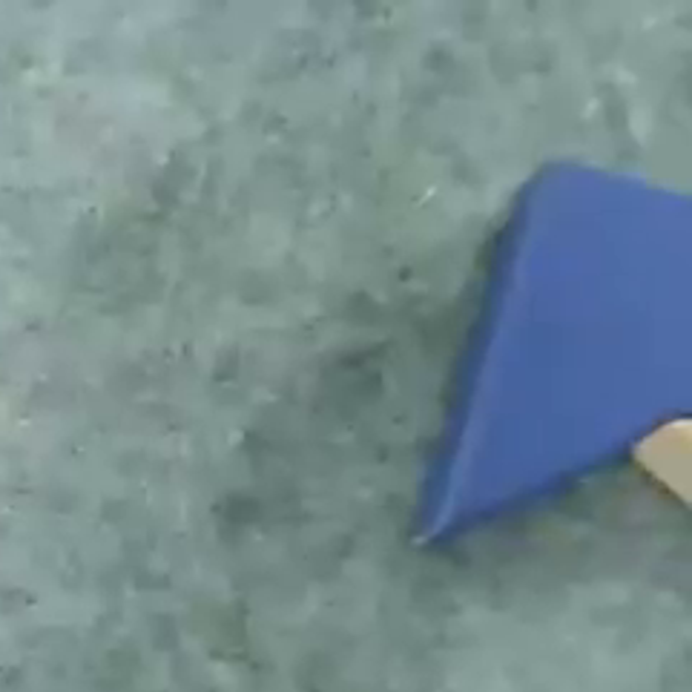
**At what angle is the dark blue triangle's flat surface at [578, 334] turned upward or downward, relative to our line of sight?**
up by 25 degrees

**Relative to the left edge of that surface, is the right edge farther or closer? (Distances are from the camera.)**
farther

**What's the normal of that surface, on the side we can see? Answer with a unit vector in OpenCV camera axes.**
x=0.24, y=-0.39, z=-0.89

